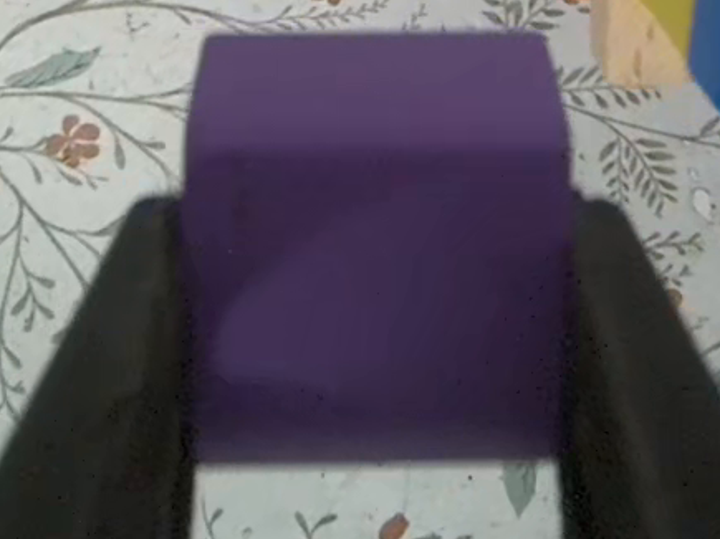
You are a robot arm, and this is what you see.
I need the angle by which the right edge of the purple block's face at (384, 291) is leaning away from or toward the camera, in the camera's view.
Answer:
Away by 2 degrees
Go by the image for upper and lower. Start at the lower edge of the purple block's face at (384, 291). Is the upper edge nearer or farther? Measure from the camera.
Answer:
Nearer
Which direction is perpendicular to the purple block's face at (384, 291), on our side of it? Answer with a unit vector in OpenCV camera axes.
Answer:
(0.00, 0.52, -0.86)
